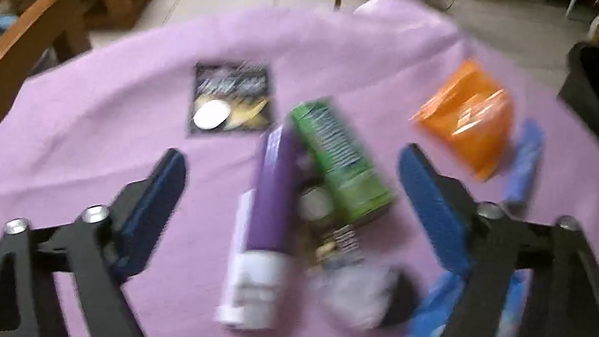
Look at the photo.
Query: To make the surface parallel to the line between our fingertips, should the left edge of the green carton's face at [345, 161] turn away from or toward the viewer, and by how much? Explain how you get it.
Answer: Normal (right, down, forward): [-0.01, -0.52, -0.86]
Line between the fingertips: [1.00, 0.00, 0.03]
Result: Turn it toward the viewer by 2 degrees.
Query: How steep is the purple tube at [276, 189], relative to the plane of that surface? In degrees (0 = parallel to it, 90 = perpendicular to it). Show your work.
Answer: Ends: upper [287, 125]; lower [264, 254]
Axis, lower to upper (right, down, forward): [0.11, -0.83, 0.54]
Other normal: [-0.01, -0.52, -0.86]
Result: 2 degrees.
